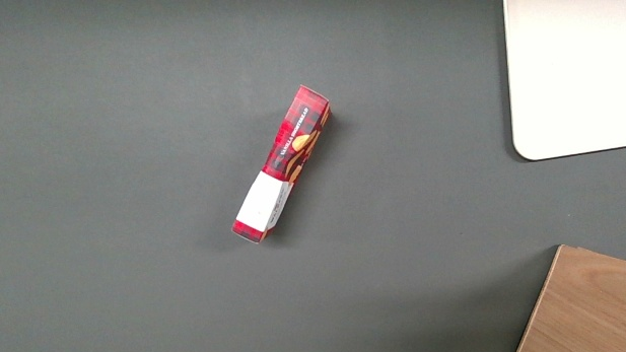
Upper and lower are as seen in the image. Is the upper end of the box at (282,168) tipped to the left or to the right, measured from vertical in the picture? Right.
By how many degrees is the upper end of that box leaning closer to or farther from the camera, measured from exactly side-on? Closer by 2°.
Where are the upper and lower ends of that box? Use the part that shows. (319,94) and (247,239)
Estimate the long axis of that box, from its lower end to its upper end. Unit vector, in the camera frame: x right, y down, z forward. (0.46, -0.89, -0.02)
